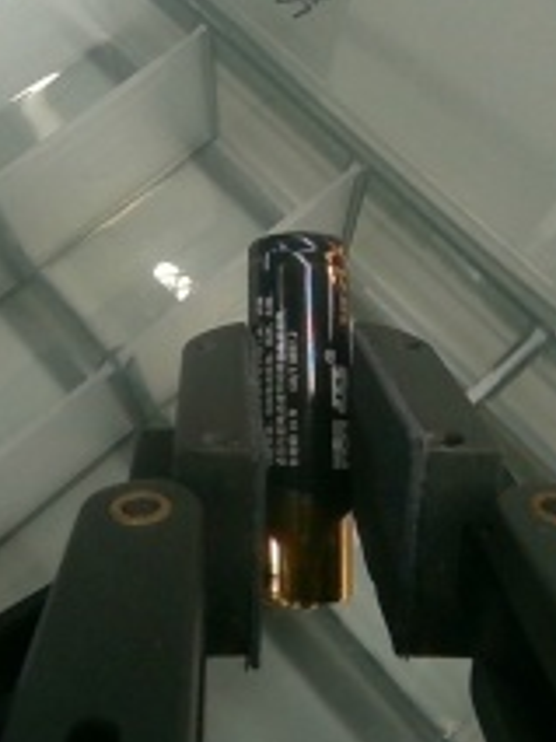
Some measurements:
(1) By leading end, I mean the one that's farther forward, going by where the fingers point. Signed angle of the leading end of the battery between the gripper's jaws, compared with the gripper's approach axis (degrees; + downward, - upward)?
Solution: -68
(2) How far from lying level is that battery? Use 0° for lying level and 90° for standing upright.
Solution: 15 deg.
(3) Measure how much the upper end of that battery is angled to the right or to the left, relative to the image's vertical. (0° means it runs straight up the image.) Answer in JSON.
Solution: {"direction": "left", "degrees": 2}
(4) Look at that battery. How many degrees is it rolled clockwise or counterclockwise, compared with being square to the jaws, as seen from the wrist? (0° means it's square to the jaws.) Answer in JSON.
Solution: {"direction": "CCW", "degrees": 2}
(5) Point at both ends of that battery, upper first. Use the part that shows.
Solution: (301, 234) and (311, 607)
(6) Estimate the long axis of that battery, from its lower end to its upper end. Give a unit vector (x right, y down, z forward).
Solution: [-0.02, -1.00, 0.05]
